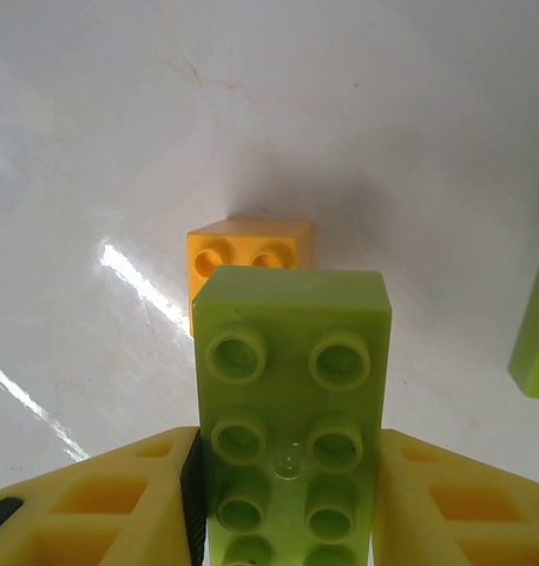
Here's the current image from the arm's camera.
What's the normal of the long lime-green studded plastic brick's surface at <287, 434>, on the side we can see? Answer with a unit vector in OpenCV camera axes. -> x=-0.12, y=0.27, z=-0.95
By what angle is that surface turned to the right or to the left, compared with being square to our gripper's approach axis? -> 5 deg to the left
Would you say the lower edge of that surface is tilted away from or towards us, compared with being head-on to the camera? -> Away from us
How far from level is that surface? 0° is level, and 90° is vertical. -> 5 deg
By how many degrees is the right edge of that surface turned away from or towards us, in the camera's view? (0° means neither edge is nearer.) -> 6 deg towards us
